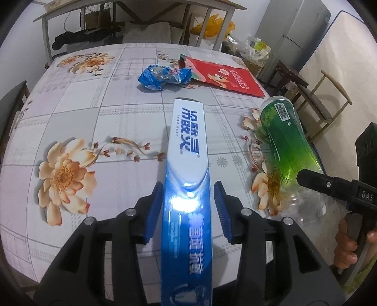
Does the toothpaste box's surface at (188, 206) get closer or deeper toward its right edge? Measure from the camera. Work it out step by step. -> Normal (right, down, forward): x=0.15, y=-0.58, z=-0.80
Result: deeper
